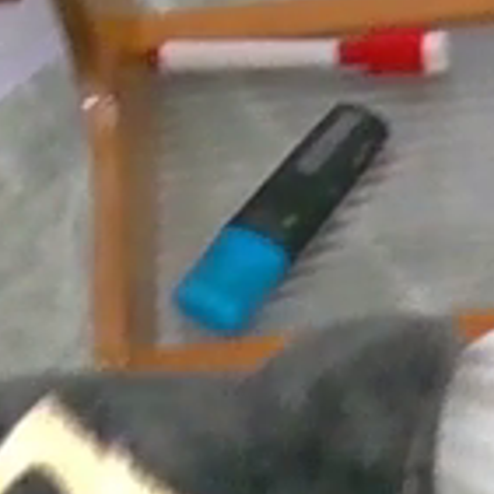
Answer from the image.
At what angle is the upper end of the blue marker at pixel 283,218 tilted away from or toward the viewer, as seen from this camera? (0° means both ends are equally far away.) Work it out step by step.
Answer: Ends: upper 372,110; lower 195,325
Axis, lower to upper (right, down, forward): (0.54, -0.63, 0.56)
Result: 36 deg away
